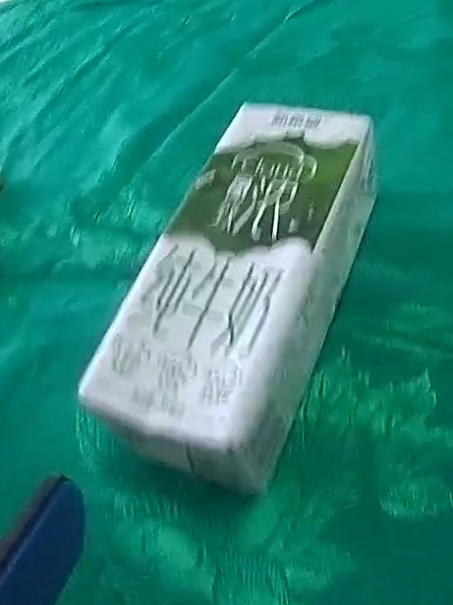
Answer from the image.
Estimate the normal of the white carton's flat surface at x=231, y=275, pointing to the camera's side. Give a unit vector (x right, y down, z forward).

[-0.25, -0.51, -0.82]

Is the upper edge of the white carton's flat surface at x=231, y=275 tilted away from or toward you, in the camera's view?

Away from me.

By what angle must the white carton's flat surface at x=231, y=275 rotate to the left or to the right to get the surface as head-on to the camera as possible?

Turn it to the right by 17°.

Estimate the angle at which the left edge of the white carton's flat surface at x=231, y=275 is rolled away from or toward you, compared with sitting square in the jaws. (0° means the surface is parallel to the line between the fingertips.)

Away from me by 9°.

